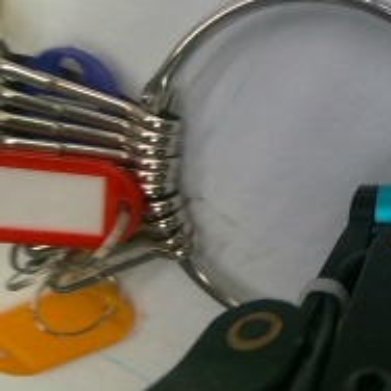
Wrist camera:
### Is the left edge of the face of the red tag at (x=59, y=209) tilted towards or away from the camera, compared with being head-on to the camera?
away

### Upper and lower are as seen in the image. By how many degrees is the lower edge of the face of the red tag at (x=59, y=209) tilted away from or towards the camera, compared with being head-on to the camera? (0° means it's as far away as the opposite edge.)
20° away

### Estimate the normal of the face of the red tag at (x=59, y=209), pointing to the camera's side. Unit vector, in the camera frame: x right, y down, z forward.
(-0.32, 0.28, -0.90)

